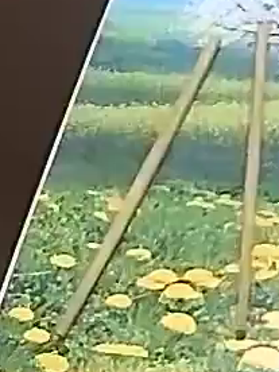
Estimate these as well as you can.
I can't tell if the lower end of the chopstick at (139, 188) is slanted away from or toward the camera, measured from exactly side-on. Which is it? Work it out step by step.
Ends: lower (60, 334); upper (217, 40)
Axis, upper to lower (right, down, forward): (-0.37, 0.70, -0.61)
Result: toward
